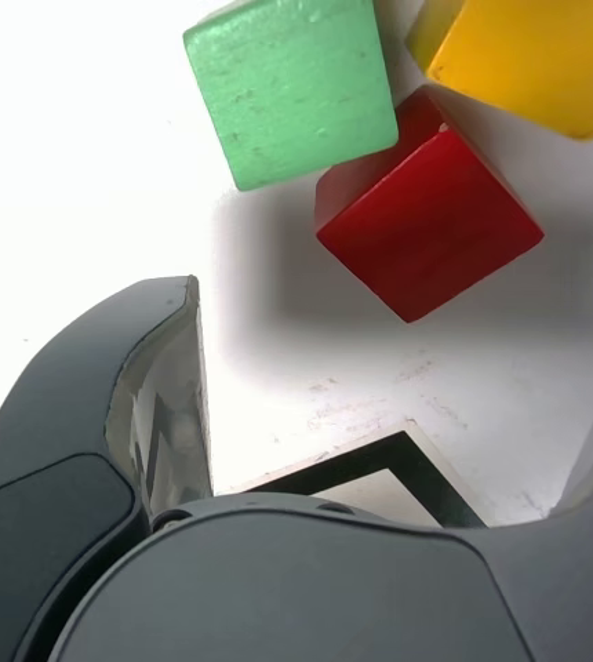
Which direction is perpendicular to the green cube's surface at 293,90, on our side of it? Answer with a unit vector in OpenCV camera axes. [-0.02, 0.62, -0.78]
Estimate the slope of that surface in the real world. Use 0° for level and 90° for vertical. 2°
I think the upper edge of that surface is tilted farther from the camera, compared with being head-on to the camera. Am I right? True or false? false
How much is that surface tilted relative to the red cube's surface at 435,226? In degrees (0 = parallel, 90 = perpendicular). 2°
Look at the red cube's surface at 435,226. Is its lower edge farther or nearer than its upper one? farther
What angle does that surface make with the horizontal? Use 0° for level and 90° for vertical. 0°
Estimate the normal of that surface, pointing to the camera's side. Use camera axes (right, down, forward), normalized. [-0.04, 0.59, -0.80]
